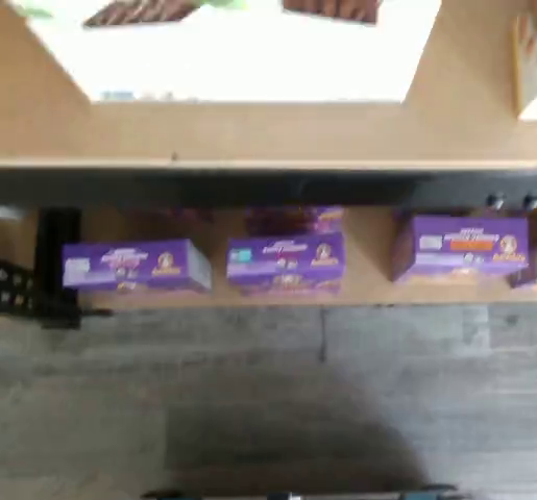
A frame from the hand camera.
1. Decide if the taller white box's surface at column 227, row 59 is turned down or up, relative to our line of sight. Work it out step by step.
Normal (right, down, forward): (0.02, 0.99, -0.16)
Result: down
